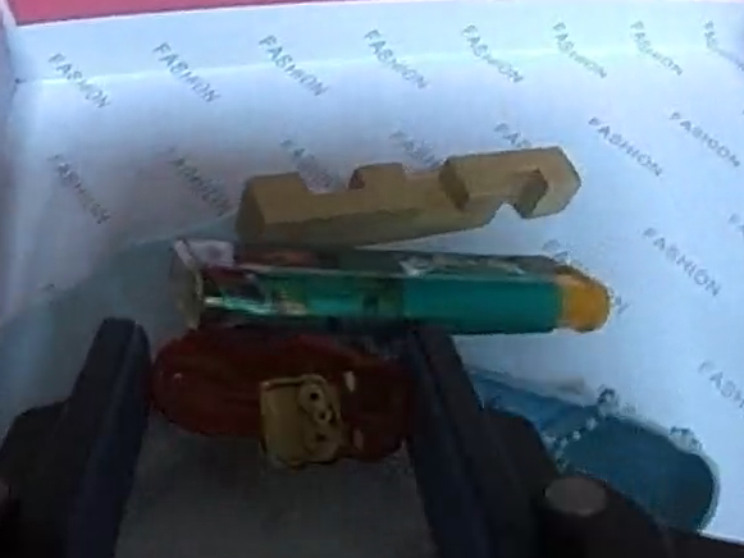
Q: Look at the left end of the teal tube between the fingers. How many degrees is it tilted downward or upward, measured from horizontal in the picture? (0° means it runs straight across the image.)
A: 3 deg upward.
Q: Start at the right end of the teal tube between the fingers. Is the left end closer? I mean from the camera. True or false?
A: True.
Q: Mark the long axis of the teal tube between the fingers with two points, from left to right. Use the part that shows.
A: 193,278 and 613,298
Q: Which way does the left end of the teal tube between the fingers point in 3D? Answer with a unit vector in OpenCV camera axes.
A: x=-0.96, y=-0.06, z=-0.28
